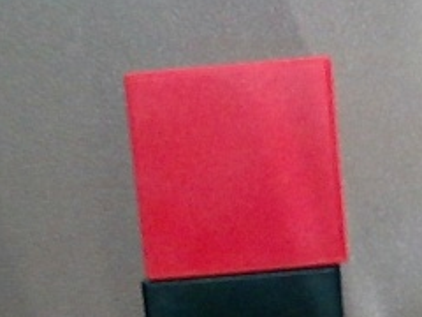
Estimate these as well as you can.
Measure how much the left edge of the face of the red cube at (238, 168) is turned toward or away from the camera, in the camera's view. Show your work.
Normal (right, down, forward): (-0.11, -0.03, -0.99)
Result: Away from the camera by 4 degrees
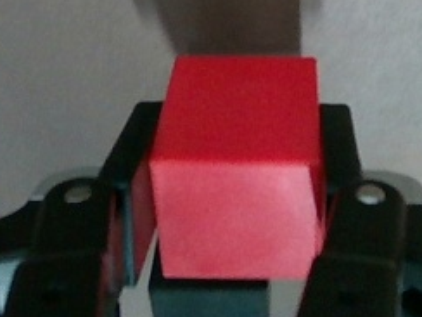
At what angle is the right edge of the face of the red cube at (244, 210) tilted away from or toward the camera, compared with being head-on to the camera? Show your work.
Normal (right, down, forward): (-0.13, 0.62, -0.78)
Result: Toward the camera by 6 degrees
